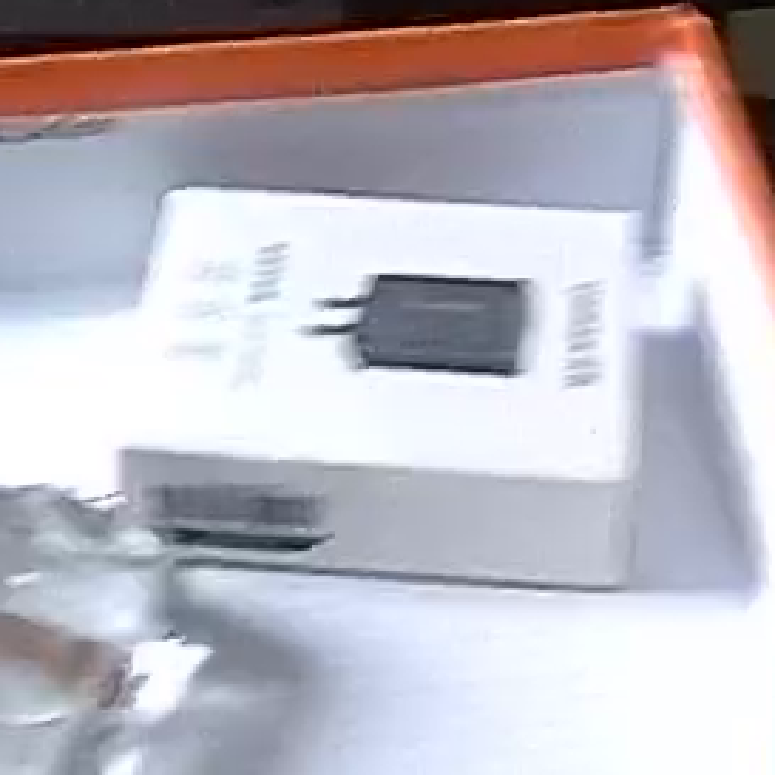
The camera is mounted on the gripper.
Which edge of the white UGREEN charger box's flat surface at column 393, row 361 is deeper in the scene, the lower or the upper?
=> upper
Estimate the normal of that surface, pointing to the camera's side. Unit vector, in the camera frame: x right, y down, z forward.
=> x=0.00, y=-0.67, z=-0.74
